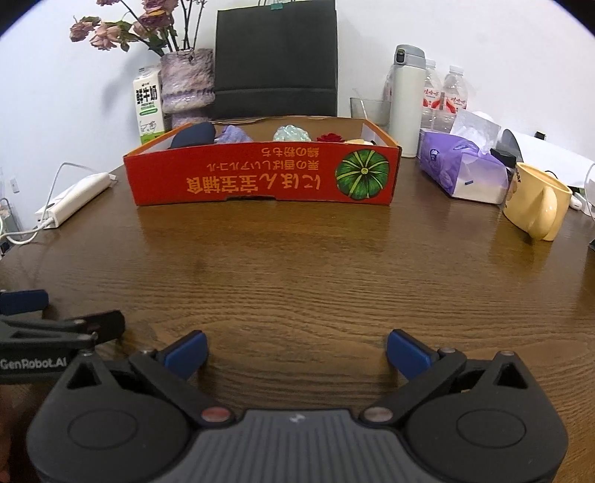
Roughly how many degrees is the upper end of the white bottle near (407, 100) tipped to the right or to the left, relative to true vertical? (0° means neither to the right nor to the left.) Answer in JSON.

{"direction": "left", "degrees": 1}

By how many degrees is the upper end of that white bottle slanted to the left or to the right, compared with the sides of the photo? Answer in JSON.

{"direction": "right", "degrees": 4}

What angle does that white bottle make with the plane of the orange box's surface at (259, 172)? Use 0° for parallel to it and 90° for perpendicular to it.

2°

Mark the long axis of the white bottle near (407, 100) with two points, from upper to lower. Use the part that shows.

(410, 45) and (402, 156)

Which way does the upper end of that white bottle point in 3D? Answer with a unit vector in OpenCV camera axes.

x=-0.03, y=-0.82, z=-0.56

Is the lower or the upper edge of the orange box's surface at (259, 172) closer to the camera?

The upper edge

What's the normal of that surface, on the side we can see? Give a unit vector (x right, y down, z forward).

x=-0.05, y=0.60, z=-0.80

